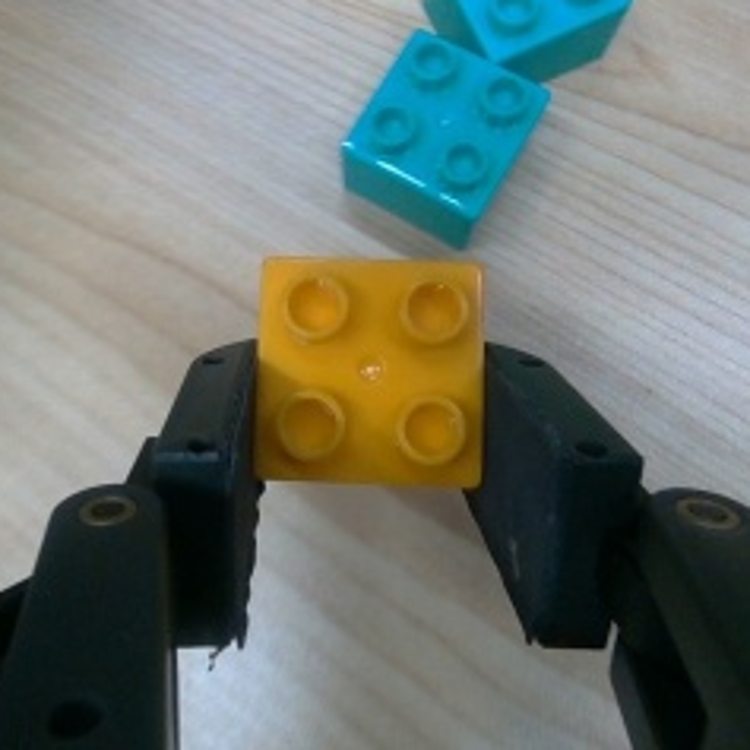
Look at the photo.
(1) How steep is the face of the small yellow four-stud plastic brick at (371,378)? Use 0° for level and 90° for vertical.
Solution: 9 deg.
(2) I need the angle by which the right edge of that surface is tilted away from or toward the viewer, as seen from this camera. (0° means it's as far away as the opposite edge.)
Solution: Away by 3 deg.
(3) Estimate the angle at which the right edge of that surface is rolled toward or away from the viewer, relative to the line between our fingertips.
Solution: Toward by 4 deg.
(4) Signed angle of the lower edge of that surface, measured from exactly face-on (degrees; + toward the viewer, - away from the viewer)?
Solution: 0
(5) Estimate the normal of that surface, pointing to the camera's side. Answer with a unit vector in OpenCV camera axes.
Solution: x=0.06, y=0.00, z=-1.00
